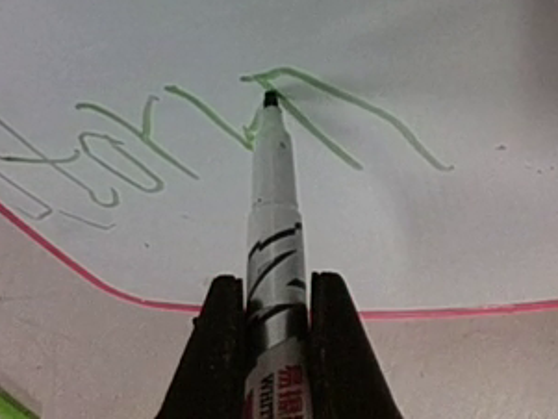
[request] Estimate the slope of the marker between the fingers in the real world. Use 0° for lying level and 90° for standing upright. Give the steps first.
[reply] Ends: lower (281, 418); upper (271, 91)
Axis, upper to lower (right, down, forward): x=0.02, y=0.62, z=-0.78
Up: x=-0.43, y=-0.14, z=-0.89
Result: 37°
